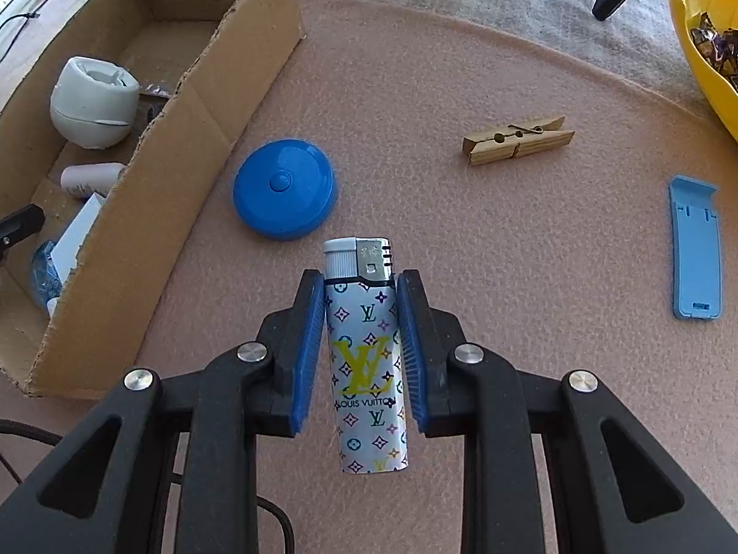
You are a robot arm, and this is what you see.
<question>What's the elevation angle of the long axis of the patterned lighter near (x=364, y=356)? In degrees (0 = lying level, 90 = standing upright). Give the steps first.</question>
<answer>Ends: lower (x=374, y=472); upper (x=354, y=237)
Axis, upper to lower (right, down, forward): [0.09, 0.99, -0.10]
Up: [-0.09, -0.22, -0.97]
Result: 7 degrees</answer>
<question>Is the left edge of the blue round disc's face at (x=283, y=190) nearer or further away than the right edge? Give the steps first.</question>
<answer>Normal (right, down, forward): [-0.07, -0.19, -0.98]
Result: further away</answer>
